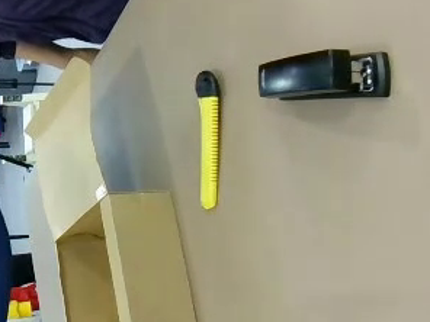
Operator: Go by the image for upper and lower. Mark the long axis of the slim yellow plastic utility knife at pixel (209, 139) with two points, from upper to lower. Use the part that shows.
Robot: (209, 71) and (208, 208)
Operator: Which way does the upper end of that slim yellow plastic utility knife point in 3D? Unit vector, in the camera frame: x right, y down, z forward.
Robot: (0.02, -0.98, -0.20)
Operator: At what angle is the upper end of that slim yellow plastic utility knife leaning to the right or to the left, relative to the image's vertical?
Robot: 0 degrees
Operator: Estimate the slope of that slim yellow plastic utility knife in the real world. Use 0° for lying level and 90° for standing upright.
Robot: 4 degrees
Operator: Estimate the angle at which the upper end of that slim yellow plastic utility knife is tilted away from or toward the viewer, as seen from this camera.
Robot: 10 degrees toward the viewer
